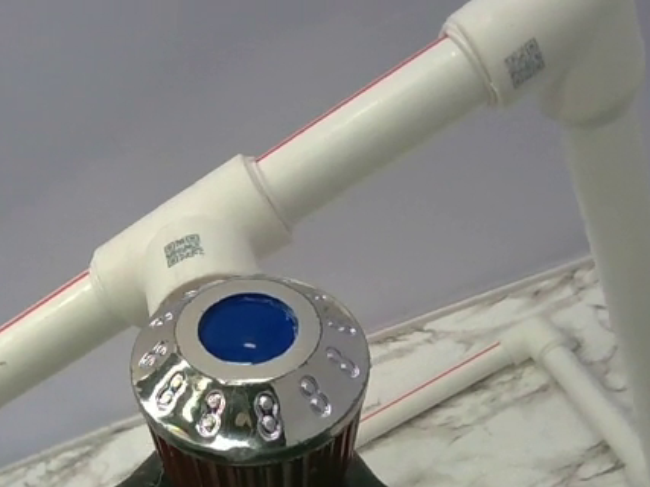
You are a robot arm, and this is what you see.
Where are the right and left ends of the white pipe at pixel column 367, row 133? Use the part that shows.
column 473, row 62 and column 271, row 198

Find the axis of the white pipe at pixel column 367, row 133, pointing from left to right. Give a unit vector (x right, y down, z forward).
[0.85, -0.53, -0.03]

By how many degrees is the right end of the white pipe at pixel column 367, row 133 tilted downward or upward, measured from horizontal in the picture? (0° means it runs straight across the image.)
Up by 34 degrees.

